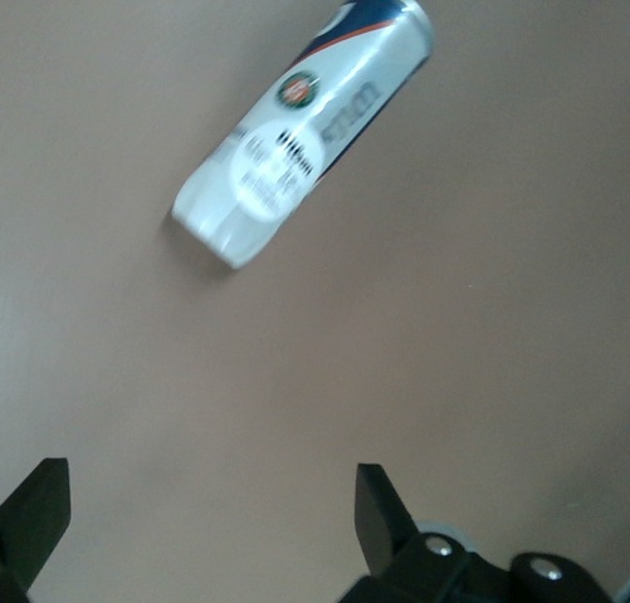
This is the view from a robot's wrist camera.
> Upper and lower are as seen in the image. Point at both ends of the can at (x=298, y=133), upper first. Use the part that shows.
(x=416, y=3) and (x=200, y=242)
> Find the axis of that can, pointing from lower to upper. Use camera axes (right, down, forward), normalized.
[0.66, -0.74, 0.09]
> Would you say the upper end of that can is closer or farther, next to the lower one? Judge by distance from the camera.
Farther.
